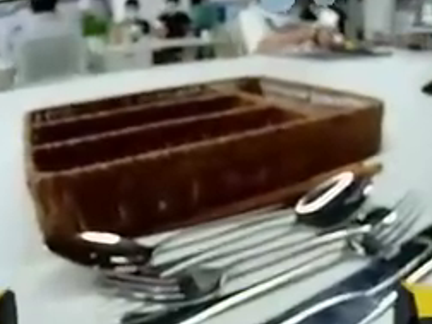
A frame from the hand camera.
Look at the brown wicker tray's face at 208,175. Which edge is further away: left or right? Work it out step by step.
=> Normal (right, down, forward): [0.49, 0.19, -0.85]
Result: right
